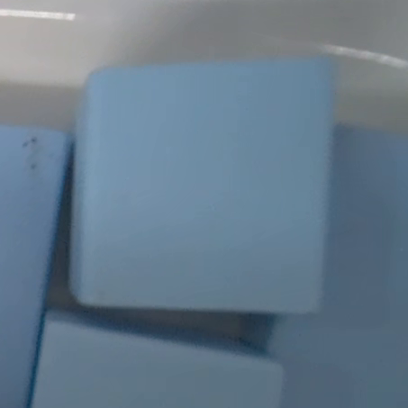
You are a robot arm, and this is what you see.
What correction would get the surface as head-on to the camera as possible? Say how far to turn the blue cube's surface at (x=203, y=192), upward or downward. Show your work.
Normal (right, down, forward): (0.22, -0.05, -0.97)
Result: turn it 4 degrees downward
